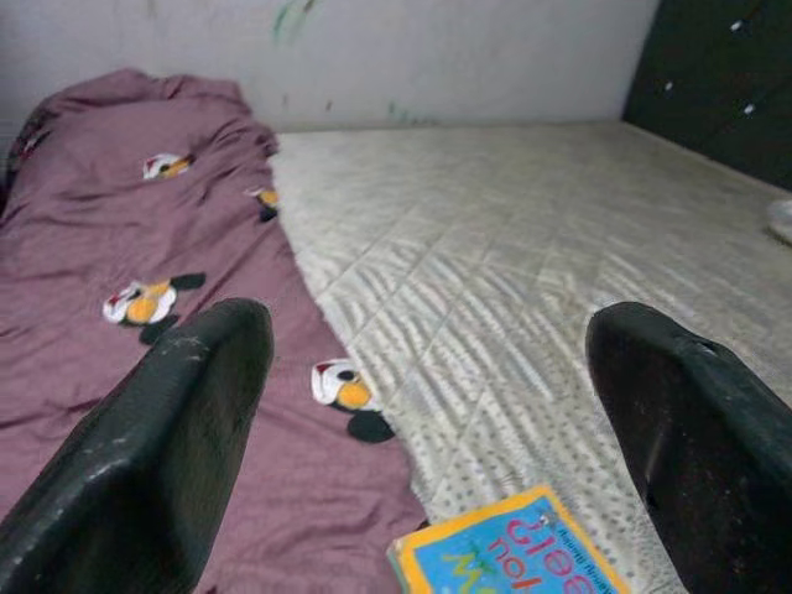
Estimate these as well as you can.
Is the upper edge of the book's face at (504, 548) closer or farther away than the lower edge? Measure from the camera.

Farther away.

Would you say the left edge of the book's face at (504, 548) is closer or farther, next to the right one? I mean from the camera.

Closer.

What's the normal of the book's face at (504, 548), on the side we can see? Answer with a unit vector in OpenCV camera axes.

[0.23, -0.79, -0.56]

